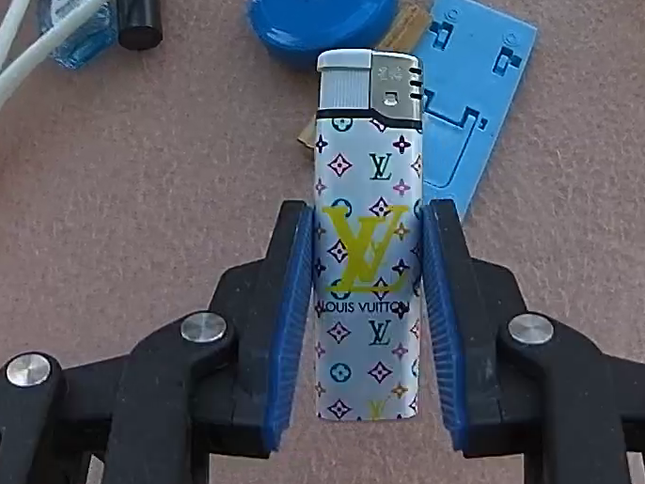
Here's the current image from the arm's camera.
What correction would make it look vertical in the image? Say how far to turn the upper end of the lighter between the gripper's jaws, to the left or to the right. 0°
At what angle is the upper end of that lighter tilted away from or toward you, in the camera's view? 4° toward
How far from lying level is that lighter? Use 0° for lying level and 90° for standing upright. 12°
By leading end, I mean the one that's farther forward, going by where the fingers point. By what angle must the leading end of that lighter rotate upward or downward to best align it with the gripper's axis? turn it 62° down
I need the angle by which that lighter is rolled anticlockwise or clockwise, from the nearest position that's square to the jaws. 0°
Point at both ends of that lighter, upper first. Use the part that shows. [369, 49] and [367, 421]
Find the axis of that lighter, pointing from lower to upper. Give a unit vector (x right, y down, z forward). x=0.01, y=-1.00, z=-0.07
